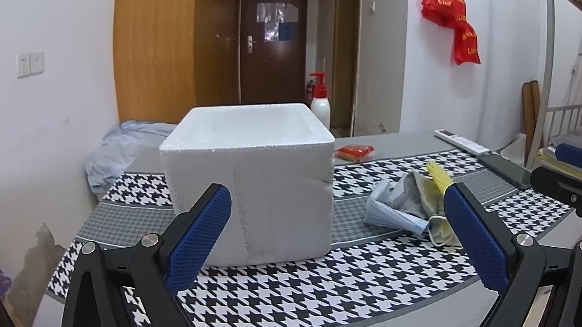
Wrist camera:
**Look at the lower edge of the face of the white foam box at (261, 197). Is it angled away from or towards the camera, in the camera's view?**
away

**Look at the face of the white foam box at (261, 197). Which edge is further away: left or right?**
right

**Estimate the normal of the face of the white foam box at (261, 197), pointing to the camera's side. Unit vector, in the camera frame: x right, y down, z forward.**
(0.23, 0.41, -0.88)

